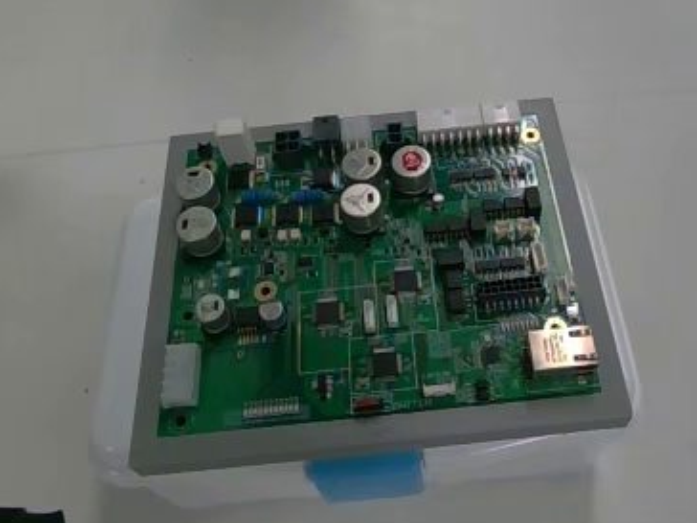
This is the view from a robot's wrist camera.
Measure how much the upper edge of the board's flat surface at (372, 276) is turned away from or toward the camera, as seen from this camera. away from the camera by 27°
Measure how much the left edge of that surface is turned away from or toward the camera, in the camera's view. away from the camera by 7°
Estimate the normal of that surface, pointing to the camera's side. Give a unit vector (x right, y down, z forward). [-0.13, -0.47, -0.87]
